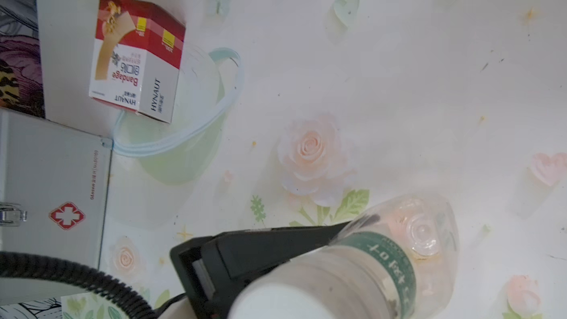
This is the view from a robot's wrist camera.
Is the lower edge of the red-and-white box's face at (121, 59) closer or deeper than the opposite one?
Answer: closer
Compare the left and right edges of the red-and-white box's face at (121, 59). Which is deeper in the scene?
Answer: left
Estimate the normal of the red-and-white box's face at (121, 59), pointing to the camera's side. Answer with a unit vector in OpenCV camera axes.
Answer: [-0.55, -0.18, -0.82]
